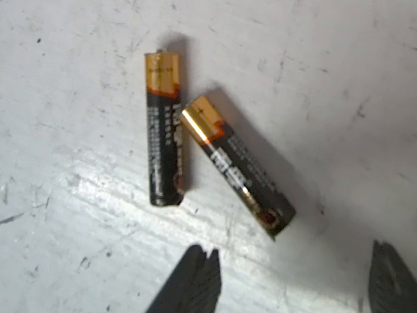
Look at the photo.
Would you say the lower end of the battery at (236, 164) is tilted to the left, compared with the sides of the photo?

No

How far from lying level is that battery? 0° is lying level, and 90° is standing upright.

2 degrees

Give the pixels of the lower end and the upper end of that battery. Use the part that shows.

(284, 227) and (189, 103)

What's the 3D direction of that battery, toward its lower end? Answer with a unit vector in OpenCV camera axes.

x=0.64, y=0.77, z=-0.03

